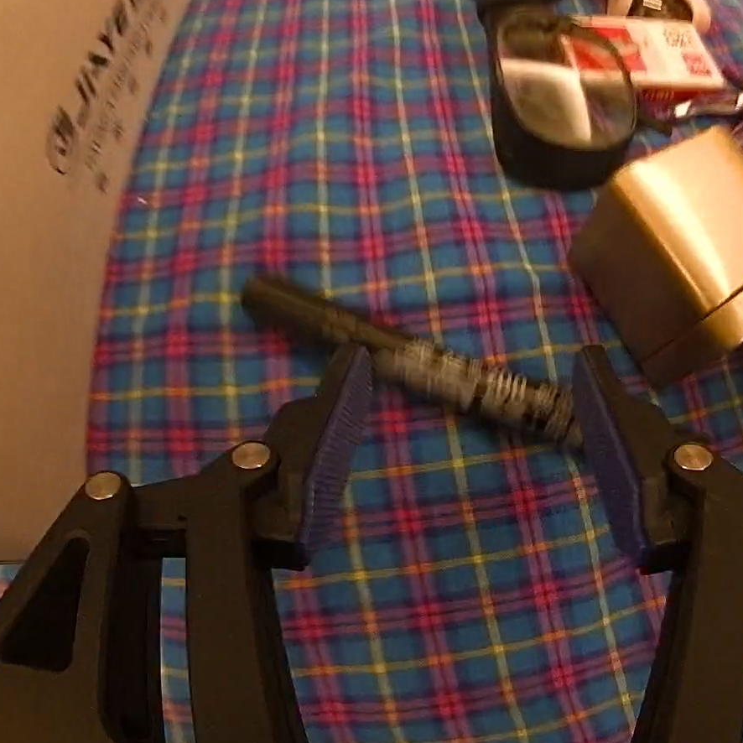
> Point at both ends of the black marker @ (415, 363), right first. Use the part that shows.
(588, 431) and (247, 283)
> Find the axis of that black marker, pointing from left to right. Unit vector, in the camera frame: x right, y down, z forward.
x=0.90, y=0.41, z=-0.16
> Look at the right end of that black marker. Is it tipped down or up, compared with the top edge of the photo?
down
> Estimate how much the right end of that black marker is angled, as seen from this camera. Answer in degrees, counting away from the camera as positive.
-6
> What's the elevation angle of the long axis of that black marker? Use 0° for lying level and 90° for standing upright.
1 deg
